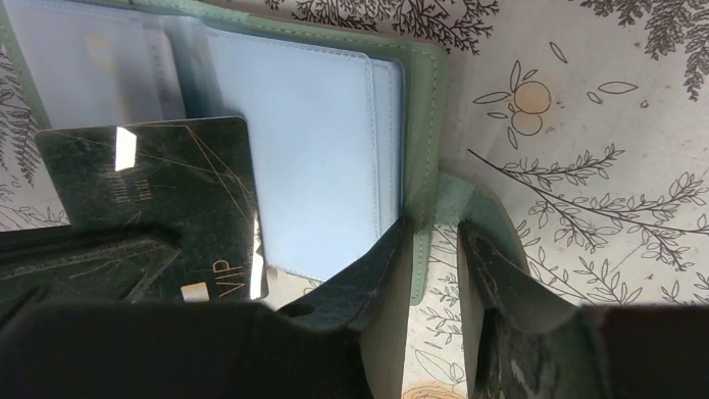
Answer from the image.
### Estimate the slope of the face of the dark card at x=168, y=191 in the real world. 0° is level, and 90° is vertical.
36°.

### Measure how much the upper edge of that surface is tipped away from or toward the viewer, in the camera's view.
Toward by 31°.

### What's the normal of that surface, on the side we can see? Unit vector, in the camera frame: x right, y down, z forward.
[0.23, 0.53, -0.82]

